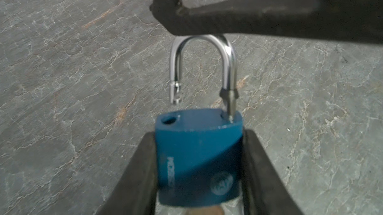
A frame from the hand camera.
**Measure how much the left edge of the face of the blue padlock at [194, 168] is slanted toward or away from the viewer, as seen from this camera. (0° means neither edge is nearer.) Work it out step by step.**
Normal (right, down, forward): (0.00, 0.50, -0.87)
Result: Toward by 1°.

